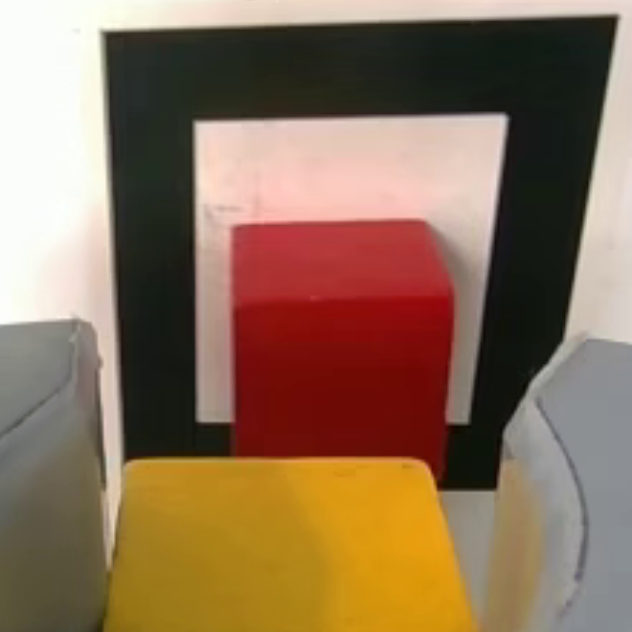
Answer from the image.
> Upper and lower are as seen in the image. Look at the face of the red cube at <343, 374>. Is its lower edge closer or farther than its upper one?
Farther.
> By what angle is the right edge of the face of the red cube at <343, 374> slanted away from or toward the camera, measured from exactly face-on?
4 deg away.
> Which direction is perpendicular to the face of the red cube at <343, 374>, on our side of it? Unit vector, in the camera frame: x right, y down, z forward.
x=0.05, y=0.39, z=-0.92
